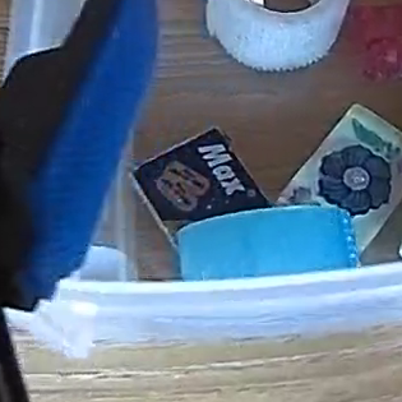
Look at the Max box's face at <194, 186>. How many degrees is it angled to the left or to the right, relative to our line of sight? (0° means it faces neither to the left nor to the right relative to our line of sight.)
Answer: left by 1 degree
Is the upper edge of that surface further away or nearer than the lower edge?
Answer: further away
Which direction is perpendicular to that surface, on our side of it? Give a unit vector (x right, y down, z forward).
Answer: (-0.01, -0.27, -0.96)
